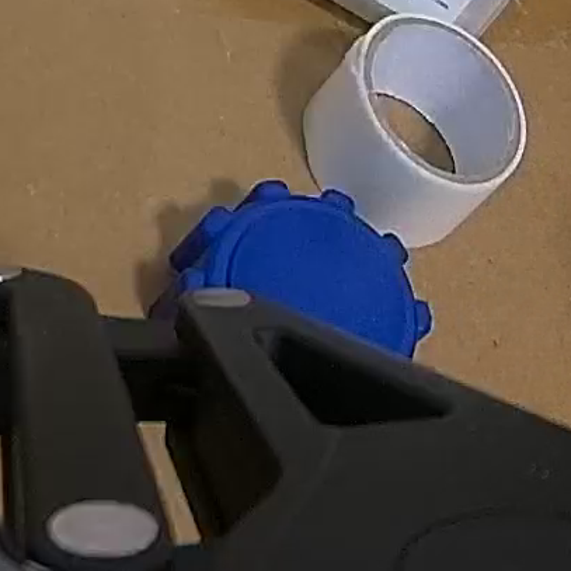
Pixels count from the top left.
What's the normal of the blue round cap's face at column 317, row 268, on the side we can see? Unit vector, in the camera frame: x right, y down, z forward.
x=0.38, y=-0.44, z=-0.81
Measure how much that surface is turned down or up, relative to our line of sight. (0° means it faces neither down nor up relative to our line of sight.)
up by 30 deg
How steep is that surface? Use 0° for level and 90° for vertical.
3 deg
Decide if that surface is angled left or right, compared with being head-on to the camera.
right
